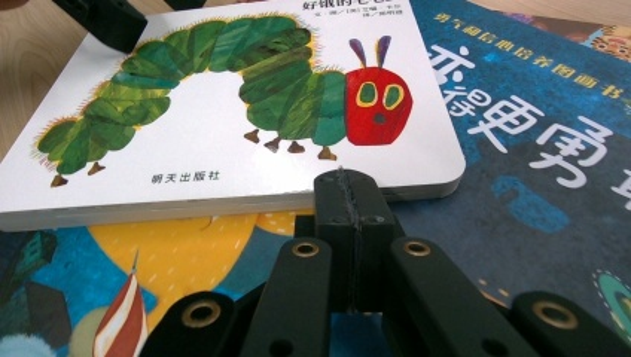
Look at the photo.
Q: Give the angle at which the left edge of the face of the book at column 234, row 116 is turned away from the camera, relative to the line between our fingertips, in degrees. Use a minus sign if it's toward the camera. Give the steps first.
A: Normal (right, down, forward): [-0.10, -0.55, -0.83]
Line between the fingertips: [1.00, 0.01, 0.01]
Result: 6
